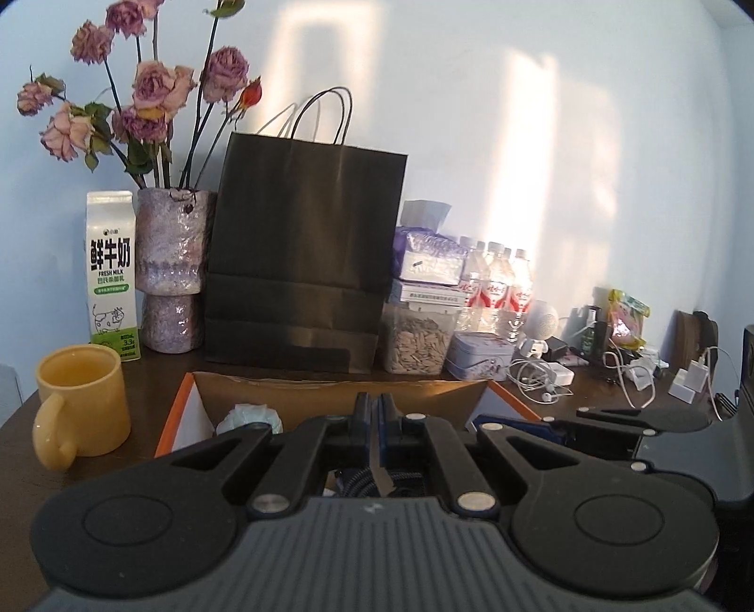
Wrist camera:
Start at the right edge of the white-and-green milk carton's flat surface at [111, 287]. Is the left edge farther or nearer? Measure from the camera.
nearer
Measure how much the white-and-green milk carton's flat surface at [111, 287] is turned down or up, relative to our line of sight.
down by 12 degrees
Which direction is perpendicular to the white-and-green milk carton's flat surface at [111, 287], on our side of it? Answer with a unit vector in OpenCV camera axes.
[0.77, 0.26, -0.58]
